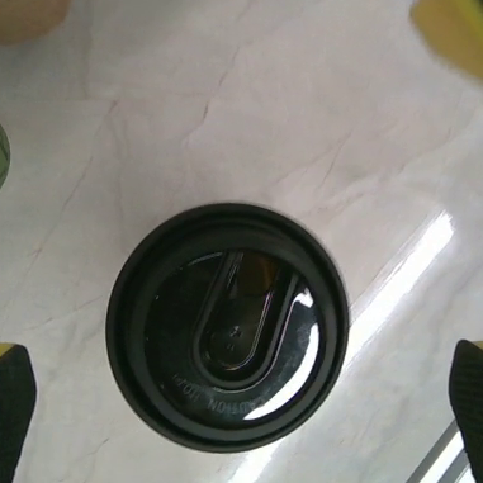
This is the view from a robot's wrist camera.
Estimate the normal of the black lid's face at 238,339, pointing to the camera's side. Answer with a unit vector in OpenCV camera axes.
[0.06, 0.07, -1.00]

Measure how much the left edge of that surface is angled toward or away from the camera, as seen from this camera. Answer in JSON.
{"direction": "toward", "degrees": 3}

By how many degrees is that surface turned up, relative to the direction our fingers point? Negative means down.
29

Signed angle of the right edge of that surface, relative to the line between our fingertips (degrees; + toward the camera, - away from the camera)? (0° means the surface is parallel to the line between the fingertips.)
-3

